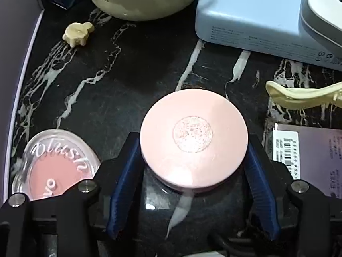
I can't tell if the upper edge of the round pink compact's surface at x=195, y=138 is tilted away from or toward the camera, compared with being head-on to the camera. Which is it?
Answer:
away from the camera
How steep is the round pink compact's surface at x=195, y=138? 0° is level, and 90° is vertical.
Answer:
3 deg
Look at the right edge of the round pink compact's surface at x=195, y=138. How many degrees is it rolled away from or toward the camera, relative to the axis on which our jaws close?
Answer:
0 deg
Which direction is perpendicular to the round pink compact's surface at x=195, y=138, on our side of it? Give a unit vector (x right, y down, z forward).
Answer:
(-0.06, -0.37, -0.93)
